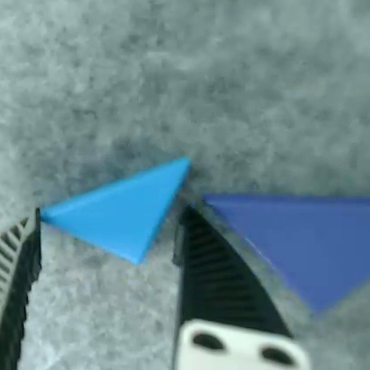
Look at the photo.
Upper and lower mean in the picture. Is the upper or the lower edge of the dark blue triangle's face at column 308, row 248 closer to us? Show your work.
Normal (right, down, forward): (0.13, 0.35, -0.93)
Result: upper

